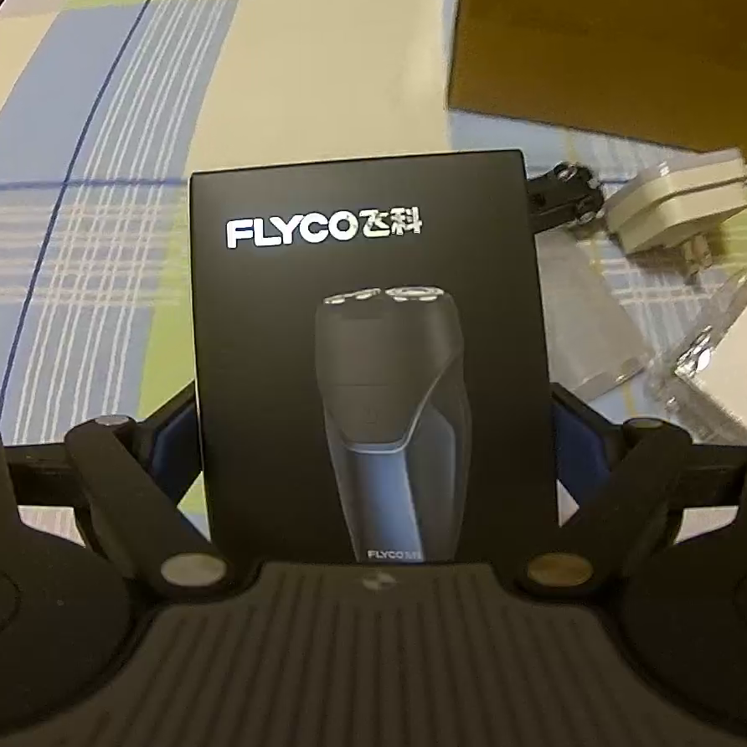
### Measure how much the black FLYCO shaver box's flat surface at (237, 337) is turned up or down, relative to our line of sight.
Up by 4°

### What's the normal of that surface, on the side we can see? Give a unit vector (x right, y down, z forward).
[0.02, -0.01, -1.00]

